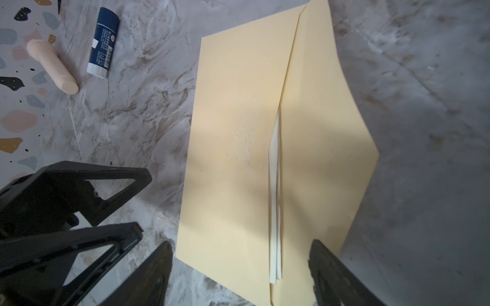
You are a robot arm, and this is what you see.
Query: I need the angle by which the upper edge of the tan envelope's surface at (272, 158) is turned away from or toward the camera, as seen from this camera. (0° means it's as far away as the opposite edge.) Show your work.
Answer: Normal (right, down, forward): x=-0.47, y=-0.09, z=-0.88
Result: 4 degrees away from the camera
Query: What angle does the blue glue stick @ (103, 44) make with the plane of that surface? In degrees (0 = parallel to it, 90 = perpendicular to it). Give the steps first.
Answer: Ends: lower (96, 76); upper (110, 10)
Axis, upper to lower (right, down, forward): x=-0.28, y=0.96, z=0.07
Other normal: x=-0.47, y=-0.09, z=-0.88
Result: 1 degree
